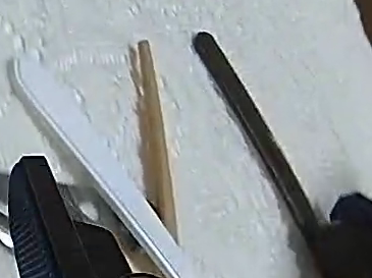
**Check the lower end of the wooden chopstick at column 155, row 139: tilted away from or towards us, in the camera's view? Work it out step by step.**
Ends: lower column 164, row 237; upper column 141, row 40
Axis, upper to lower (right, down, forward): (0.15, 0.92, -0.37)
Result: towards

